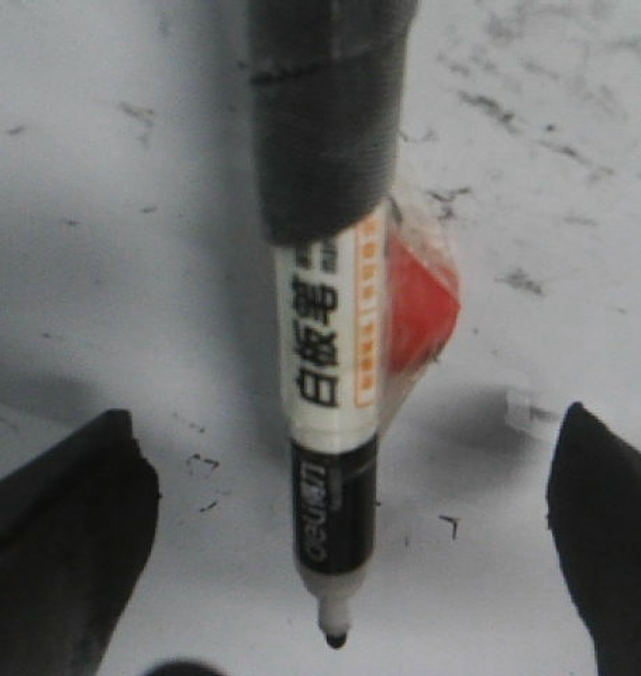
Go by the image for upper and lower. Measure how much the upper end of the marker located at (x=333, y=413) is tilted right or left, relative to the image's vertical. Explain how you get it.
Ends: upper (x=335, y=202); lower (x=330, y=648)
Result: Right by 1°

